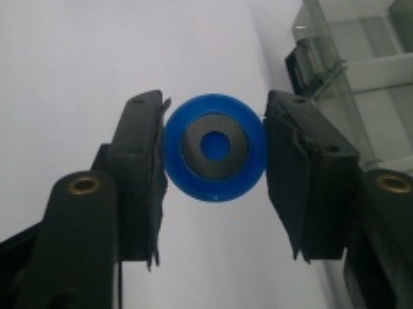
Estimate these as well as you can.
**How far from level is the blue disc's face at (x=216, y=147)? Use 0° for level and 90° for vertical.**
13°.

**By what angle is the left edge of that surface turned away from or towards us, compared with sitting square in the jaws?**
Away by 3°.

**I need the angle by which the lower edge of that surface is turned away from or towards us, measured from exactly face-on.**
Towards by 2°.

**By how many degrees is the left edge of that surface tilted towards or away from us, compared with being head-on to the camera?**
Towards by 3°.

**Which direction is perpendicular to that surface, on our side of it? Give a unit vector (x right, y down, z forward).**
(0.02, -0.02, -1.00)

